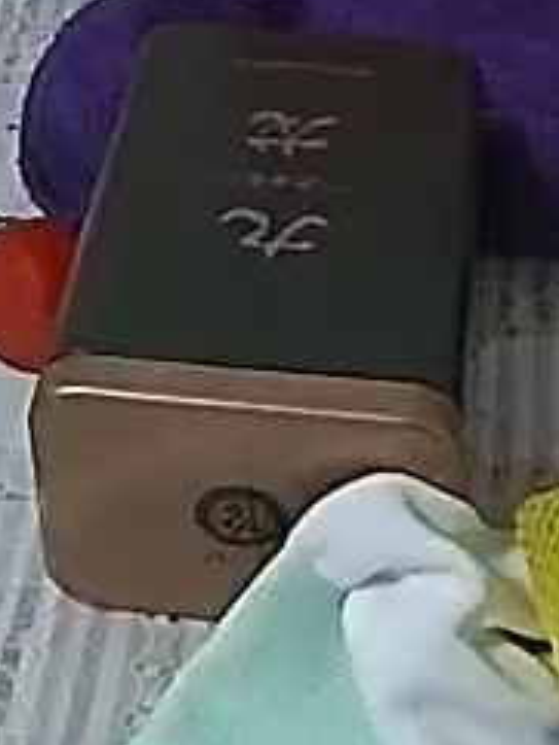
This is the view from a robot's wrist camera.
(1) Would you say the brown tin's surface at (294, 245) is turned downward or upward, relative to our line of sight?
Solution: upward
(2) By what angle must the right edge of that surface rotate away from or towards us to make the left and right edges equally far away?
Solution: turn it towards us by 2°
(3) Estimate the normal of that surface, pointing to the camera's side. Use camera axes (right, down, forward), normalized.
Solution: (0.01, -0.70, -0.71)
